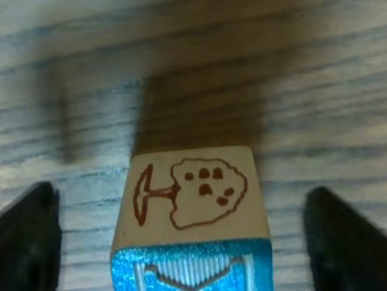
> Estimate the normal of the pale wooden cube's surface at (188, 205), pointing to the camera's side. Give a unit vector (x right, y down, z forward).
(-0.09, -0.76, -0.64)
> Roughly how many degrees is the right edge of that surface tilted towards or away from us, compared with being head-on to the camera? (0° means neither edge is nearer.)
Towards by 8°.
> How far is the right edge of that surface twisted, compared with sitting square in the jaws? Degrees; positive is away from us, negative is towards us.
-5
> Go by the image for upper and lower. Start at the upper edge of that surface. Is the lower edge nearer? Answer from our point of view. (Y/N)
Y
